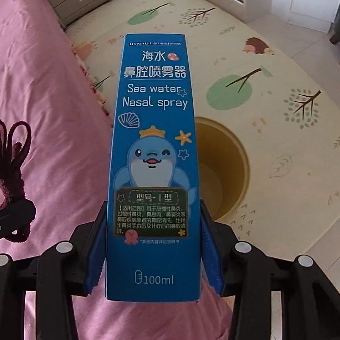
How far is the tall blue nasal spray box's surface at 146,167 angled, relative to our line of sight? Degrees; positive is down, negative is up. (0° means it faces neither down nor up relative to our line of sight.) -17
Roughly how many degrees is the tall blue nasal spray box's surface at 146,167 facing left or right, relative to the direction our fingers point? Left by 2°
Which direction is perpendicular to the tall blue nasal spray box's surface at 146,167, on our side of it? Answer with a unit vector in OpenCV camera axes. [0.05, -0.27, -0.96]
